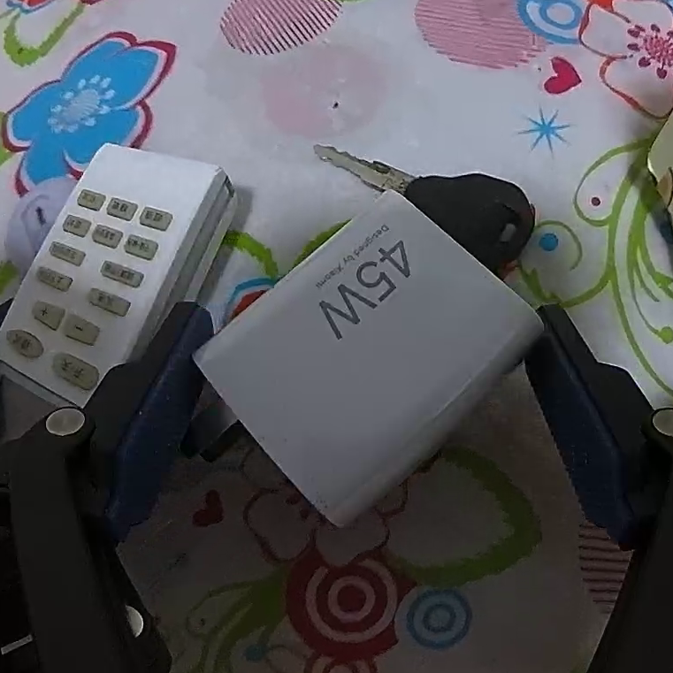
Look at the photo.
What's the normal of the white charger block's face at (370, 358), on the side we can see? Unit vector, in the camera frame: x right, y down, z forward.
[-0.13, -0.25, -0.96]
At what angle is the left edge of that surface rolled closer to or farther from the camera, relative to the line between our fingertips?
5 degrees farther
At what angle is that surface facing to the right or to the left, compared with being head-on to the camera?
4 degrees left
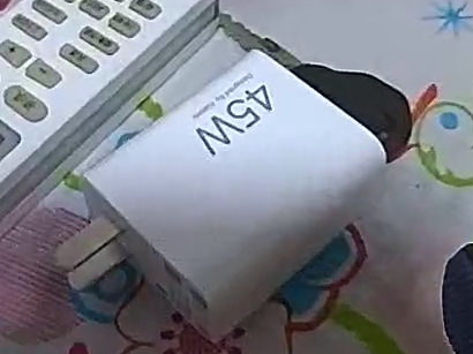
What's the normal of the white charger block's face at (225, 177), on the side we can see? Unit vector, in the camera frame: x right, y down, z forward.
[0.02, -0.50, -0.86]
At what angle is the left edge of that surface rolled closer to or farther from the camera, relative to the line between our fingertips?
1 degree farther
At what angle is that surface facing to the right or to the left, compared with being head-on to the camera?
0 degrees
